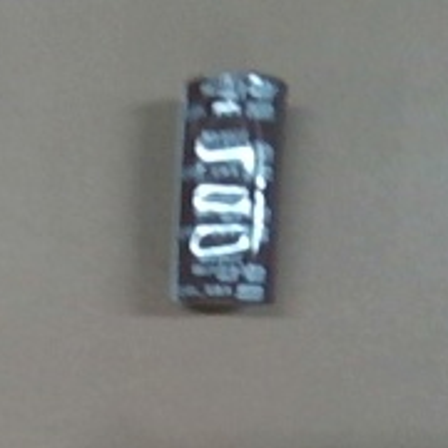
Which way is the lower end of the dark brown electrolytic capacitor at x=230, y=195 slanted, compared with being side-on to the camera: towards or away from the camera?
Towards the camera
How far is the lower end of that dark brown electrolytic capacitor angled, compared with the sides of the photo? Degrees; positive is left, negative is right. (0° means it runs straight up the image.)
4
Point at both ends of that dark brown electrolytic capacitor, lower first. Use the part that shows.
x=221, y=309 and x=239, y=73
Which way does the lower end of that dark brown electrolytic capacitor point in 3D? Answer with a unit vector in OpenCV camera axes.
x=-0.05, y=0.99, z=-0.12
